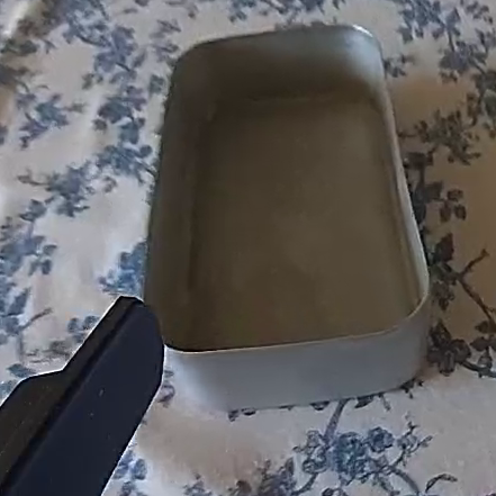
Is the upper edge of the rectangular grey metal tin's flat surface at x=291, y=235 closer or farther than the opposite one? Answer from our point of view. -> Farther.
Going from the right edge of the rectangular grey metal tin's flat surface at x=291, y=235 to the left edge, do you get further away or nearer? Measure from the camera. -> Further away.
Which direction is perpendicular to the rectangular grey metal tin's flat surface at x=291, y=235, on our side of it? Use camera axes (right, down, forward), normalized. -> (-0.19, -0.59, -0.79)
